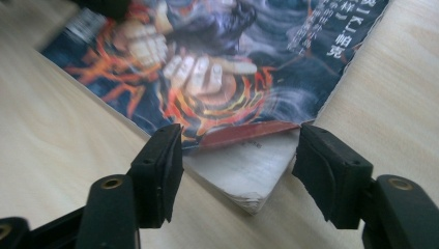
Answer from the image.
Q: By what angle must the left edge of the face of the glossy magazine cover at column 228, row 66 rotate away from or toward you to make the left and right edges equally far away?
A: turn it 7 degrees toward me
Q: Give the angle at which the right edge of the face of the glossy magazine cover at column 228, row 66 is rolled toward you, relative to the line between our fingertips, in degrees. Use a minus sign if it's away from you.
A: 8
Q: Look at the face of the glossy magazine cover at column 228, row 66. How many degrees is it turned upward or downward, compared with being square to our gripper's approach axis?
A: 38 degrees up
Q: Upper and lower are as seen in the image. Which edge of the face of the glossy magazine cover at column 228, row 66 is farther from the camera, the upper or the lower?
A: upper
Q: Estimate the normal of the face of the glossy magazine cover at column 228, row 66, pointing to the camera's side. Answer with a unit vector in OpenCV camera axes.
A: (-0.13, -0.35, -0.93)
